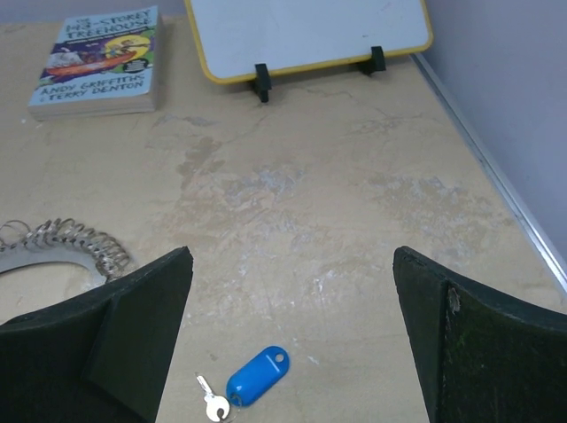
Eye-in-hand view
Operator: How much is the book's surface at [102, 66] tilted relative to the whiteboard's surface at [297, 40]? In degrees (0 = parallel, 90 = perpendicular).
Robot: 35°
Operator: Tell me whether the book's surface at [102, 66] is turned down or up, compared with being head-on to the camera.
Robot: up
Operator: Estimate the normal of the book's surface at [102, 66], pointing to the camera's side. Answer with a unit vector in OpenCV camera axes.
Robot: x=-0.03, y=-0.58, z=-0.81
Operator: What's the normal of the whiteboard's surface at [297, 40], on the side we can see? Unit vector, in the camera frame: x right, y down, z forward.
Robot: x=0.19, y=-0.06, z=-0.98
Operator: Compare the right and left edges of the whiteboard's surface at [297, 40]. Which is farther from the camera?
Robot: the right edge
